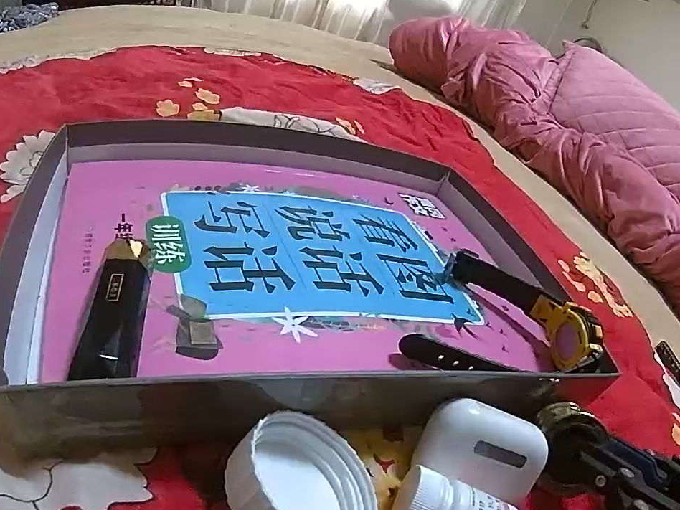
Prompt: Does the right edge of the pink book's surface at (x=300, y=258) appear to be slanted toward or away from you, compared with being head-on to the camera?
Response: away

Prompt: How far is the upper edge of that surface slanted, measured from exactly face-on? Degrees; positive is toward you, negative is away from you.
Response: -56

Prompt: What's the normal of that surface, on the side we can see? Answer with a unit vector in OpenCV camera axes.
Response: x=0.33, y=-0.79, z=-0.51

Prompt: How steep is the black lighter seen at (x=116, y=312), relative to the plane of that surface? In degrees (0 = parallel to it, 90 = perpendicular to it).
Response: 4 degrees

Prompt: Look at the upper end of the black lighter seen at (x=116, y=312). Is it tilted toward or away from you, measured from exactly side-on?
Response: away

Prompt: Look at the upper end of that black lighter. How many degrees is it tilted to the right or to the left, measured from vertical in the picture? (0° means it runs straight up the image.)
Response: right by 13 degrees

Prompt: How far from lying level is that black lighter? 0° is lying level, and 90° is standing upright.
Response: 3 degrees

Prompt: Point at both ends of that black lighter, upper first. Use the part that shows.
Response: (x=135, y=239) and (x=101, y=386)

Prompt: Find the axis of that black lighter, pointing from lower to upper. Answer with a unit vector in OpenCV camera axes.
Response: x=-0.13, y=-0.64, z=0.76

